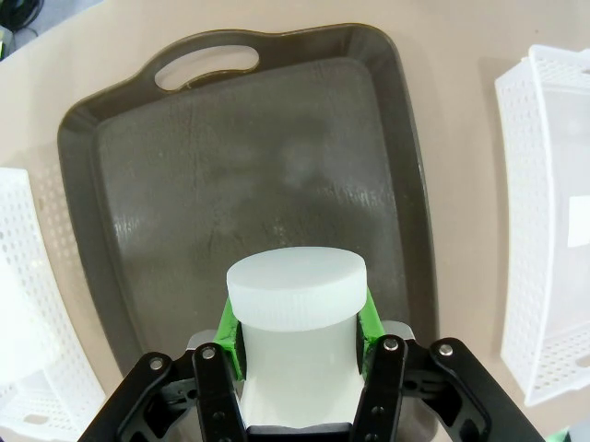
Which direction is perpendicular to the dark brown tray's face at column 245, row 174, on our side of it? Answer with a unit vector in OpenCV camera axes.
(-0.03, 0.16, -0.99)
